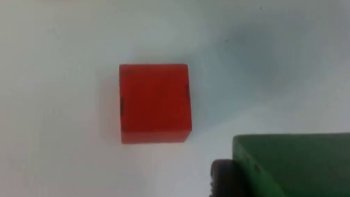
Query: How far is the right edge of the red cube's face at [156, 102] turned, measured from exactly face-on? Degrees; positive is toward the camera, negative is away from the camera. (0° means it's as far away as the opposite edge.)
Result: -3
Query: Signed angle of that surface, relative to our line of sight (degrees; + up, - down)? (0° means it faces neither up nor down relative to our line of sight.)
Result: 14
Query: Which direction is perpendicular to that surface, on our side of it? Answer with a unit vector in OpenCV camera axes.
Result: (0.09, -0.25, -0.96)
